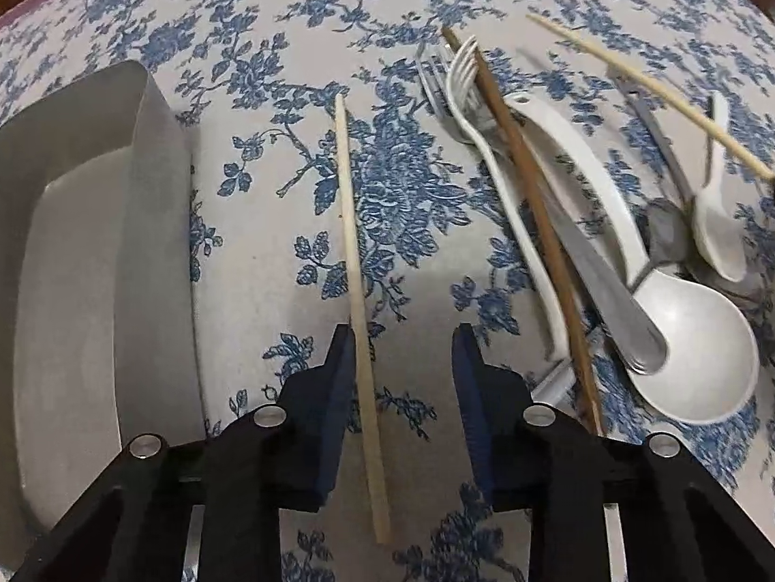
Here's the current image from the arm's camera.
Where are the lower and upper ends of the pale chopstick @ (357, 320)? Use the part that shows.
(386, 544) and (340, 93)
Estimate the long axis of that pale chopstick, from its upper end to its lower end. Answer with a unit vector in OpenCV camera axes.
x=0.11, y=0.94, z=-0.33
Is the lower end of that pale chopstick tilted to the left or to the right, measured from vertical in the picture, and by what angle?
To the right by 6 degrees.
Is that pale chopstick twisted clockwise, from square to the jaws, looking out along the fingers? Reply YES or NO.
NO
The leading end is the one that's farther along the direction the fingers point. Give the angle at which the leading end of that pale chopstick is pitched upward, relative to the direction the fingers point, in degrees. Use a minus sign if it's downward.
48
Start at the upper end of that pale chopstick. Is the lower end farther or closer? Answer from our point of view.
Closer.
